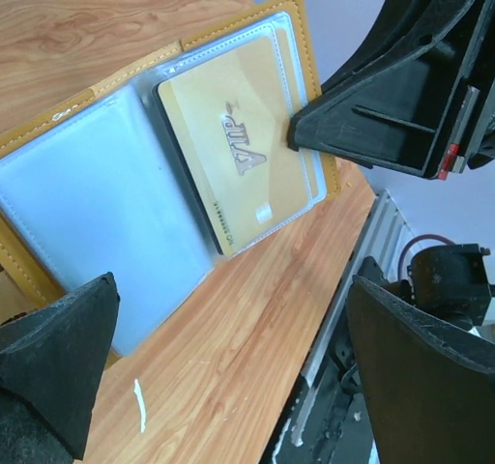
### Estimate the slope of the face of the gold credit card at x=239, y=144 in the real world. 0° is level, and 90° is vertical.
43 degrees

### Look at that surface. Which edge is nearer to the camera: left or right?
left

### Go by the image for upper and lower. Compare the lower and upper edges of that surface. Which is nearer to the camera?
upper

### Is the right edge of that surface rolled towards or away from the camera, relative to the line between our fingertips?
away

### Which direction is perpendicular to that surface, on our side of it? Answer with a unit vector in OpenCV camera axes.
[0.55, 0.34, -0.76]

